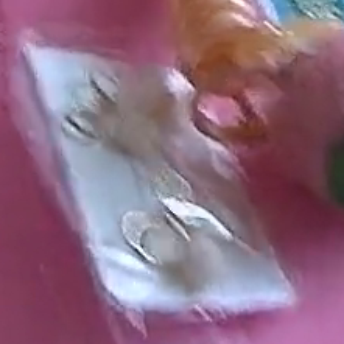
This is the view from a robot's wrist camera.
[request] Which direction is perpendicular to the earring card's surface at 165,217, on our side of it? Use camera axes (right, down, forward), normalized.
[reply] (0.16, -0.48, -0.86)
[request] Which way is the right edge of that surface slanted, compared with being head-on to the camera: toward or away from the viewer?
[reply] Away.
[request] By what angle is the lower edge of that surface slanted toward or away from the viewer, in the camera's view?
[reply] 26° toward.
